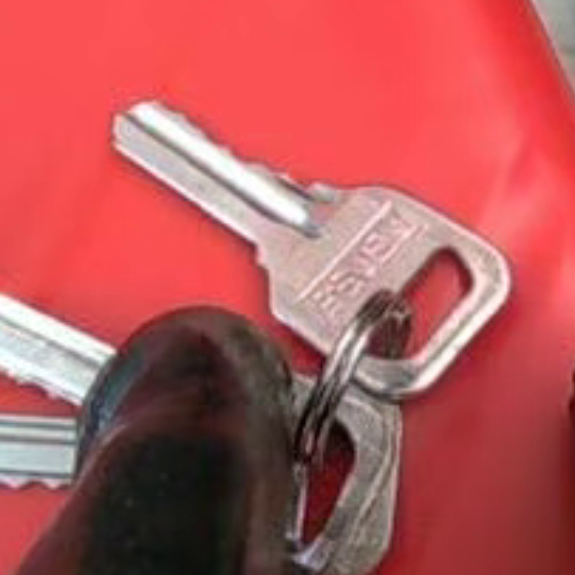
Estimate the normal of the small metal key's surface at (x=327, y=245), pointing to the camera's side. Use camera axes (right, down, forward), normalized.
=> (-0.19, -0.56, -0.81)
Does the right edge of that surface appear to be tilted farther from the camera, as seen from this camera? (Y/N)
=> N
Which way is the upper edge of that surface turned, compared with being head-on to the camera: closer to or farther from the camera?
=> Farther from the camera
